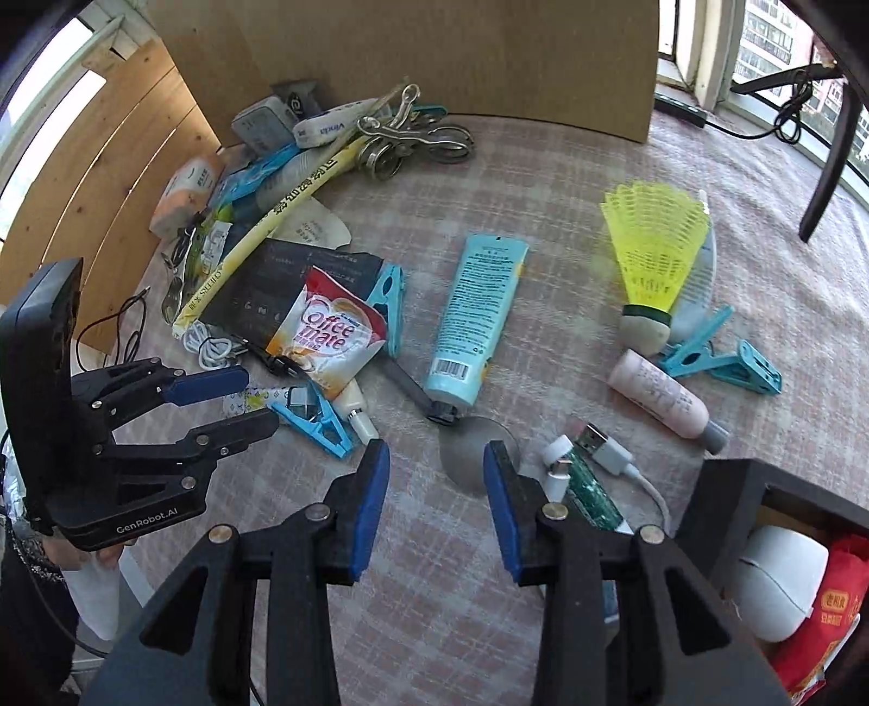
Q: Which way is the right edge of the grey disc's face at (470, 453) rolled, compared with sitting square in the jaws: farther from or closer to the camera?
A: Closer to the camera.
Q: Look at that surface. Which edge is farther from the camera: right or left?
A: The left edge.
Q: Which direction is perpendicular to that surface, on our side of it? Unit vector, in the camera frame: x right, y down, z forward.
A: [-0.27, -0.23, -0.94]
